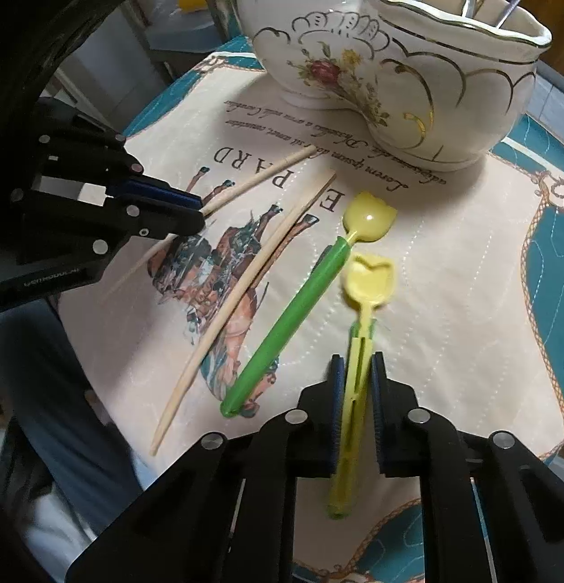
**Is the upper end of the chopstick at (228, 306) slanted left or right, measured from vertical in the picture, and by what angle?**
right by 33°

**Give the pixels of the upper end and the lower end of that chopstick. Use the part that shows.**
(331, 170) and (150, 454)

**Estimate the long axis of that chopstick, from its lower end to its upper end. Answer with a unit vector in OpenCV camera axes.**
x=0.58, y=-0.82, z=-0.01

